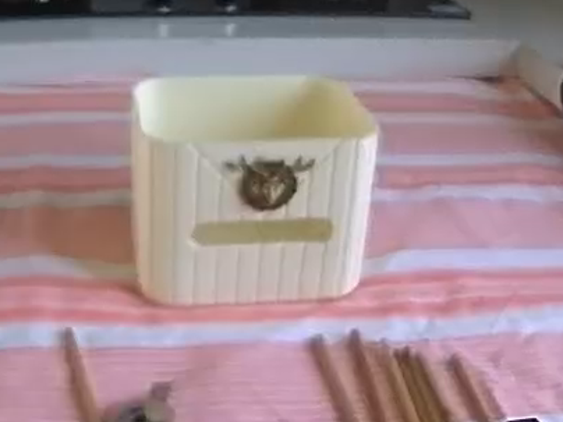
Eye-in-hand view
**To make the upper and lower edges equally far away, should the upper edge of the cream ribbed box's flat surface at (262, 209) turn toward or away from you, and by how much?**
turn it 28° away from me

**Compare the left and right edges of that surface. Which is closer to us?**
left

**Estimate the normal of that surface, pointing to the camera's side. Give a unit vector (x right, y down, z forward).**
(0.20, 0.46, -0.86)

